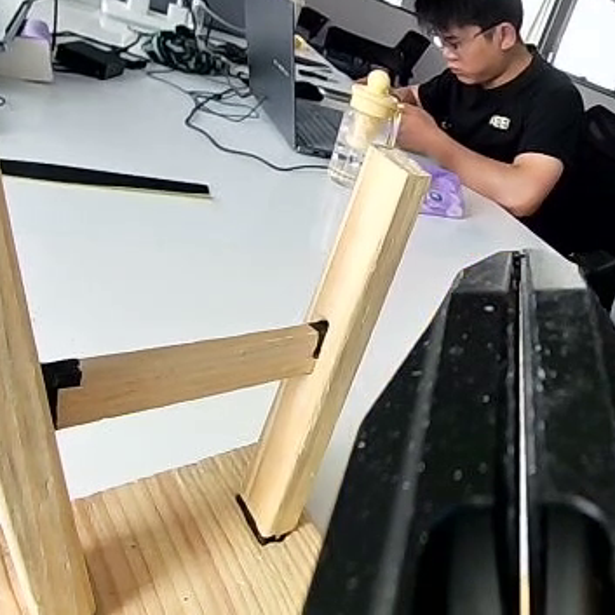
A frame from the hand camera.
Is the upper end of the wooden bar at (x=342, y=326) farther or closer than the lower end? closer
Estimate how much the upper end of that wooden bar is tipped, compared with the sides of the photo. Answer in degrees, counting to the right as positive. 22
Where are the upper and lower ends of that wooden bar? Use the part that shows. (x=409, y=155) and (x=259, y=534)
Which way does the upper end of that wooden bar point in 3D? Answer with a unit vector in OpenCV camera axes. x=0.27, y=-0.82, z=-0.51
